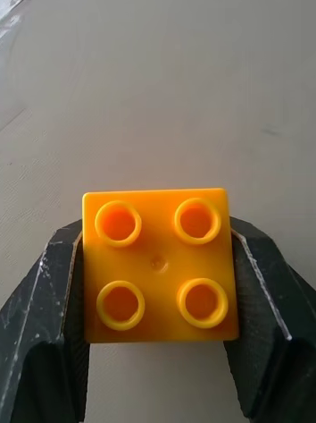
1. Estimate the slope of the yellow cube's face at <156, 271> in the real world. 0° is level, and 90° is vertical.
5°
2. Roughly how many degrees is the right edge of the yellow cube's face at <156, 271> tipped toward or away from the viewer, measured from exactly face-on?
Away by 4°
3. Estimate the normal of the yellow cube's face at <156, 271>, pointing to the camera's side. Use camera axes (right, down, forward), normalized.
[0.07, -0.27, -0.96]
